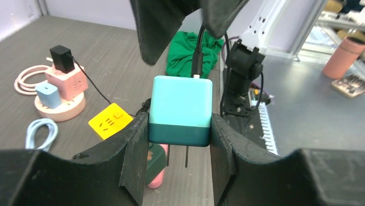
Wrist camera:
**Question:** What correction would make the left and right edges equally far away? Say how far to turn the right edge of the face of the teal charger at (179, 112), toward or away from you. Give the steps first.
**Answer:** Normal (right, down, forward): x=0.00, y=-0.07, z=-1.00
Result: Turn it 1° away from me.

